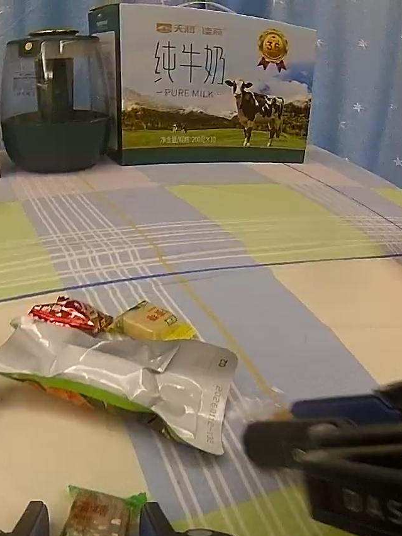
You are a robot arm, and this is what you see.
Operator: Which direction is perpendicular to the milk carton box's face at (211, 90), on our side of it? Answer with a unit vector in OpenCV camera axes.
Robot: (0.45, 0.41, -0.79)
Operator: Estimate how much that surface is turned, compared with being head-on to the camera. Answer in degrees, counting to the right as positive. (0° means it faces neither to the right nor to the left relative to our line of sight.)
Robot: 29
